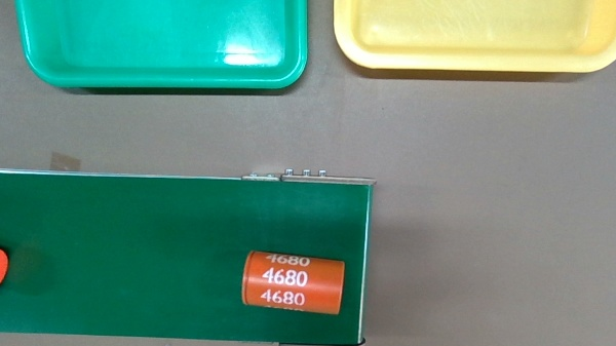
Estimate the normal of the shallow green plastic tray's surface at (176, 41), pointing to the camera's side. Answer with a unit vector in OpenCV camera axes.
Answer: x=-0.06, y=0.04, z=-1.00
